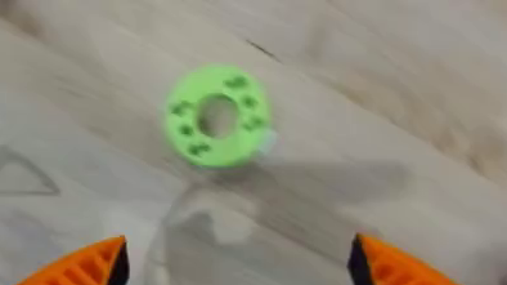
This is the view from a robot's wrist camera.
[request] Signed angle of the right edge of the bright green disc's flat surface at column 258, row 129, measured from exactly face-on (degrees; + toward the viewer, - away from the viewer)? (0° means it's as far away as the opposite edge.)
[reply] -4
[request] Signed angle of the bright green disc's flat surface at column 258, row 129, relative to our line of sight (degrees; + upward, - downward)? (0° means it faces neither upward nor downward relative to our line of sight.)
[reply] 7
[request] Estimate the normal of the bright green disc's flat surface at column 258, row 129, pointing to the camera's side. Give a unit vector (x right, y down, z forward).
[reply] (0.05, -0.10, -0.99)
